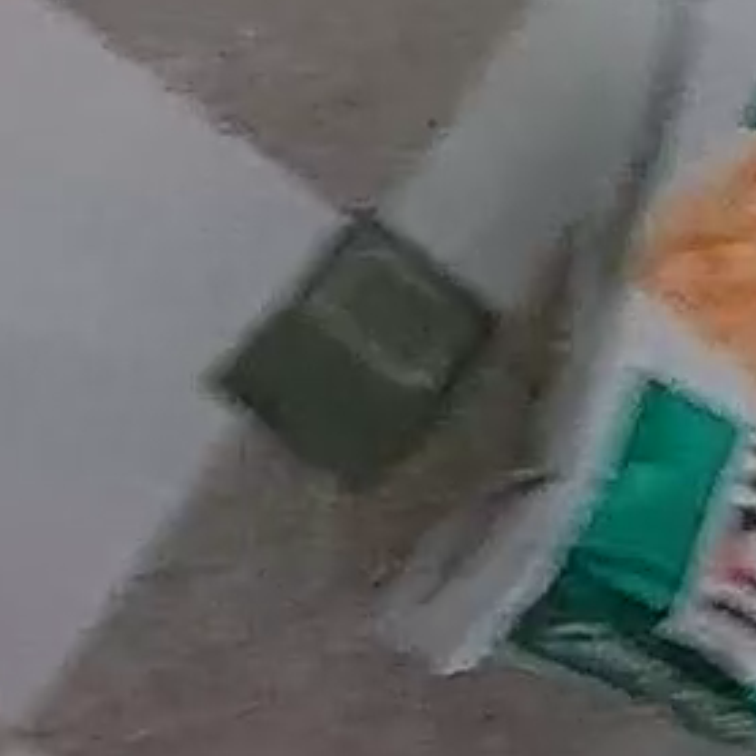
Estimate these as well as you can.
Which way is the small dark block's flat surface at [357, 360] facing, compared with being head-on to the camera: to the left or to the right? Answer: Right.
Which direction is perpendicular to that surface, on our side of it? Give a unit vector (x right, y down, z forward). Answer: [0.19, -0.09, -0.98]
